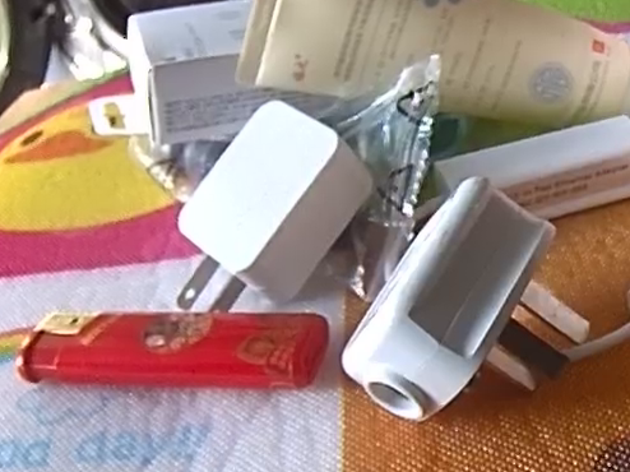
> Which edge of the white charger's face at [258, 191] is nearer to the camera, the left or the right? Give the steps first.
Normal (right, down, forward): (-0.50, -0.41, -0.76)
Result: Right.
